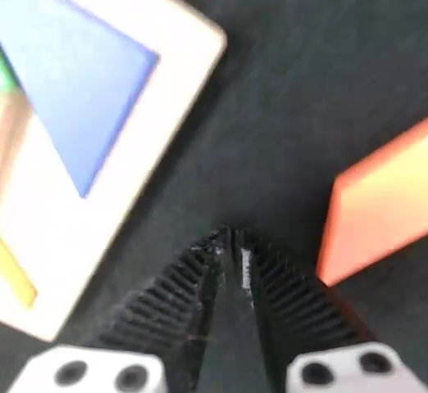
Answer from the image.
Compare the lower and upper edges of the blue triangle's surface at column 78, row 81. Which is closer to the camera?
the upper edge
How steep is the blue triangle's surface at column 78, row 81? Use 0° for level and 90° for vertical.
2 degrees
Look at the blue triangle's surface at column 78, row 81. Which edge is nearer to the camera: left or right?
the right edge
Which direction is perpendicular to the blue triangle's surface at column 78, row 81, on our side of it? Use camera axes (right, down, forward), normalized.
(-0.11, 0.47, -0.88)
